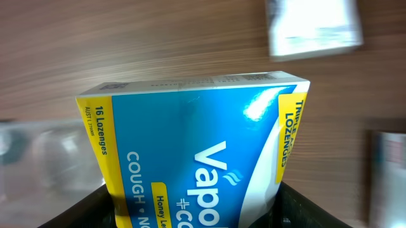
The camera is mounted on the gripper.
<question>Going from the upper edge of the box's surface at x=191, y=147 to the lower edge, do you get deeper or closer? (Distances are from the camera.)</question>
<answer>Deeper.</answer>
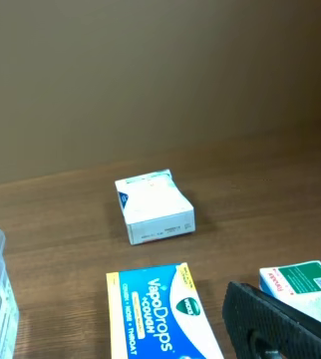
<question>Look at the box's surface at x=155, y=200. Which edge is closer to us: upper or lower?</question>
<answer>The lower edge.</answer>
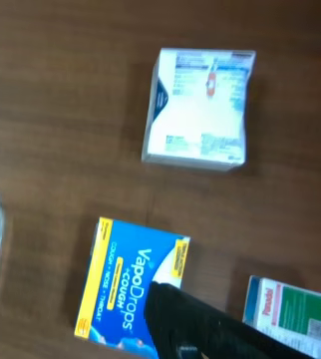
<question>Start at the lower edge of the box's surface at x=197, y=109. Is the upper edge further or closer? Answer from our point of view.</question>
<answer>Further.</answer>
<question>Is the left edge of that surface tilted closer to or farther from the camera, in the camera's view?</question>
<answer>Closer to the camera.</answer>
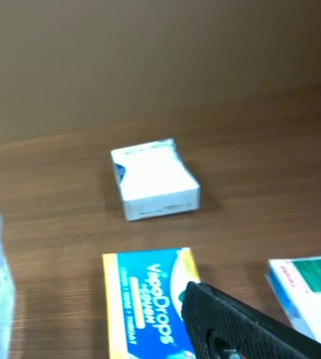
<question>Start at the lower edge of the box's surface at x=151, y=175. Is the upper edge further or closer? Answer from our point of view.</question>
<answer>Further.</answer>
